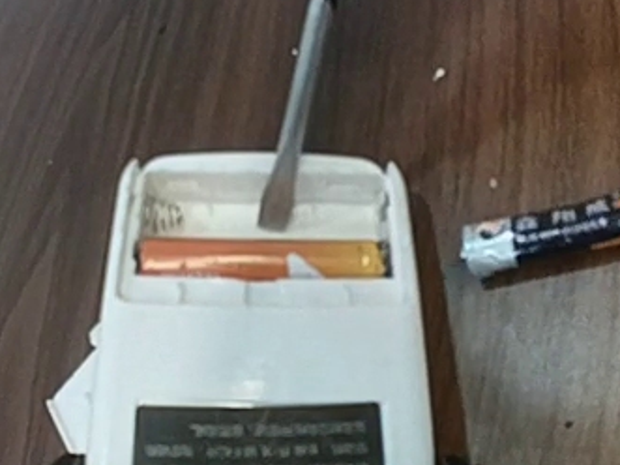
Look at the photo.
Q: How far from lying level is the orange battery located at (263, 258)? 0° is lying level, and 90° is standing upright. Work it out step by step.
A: Ends: right (386, 256); left (139, 257)
Axis, left to right (right, down, forward): [0.99, -0.01, 0.11]
Up: [-0.47, -0.34, -0.82]
Result: 33°
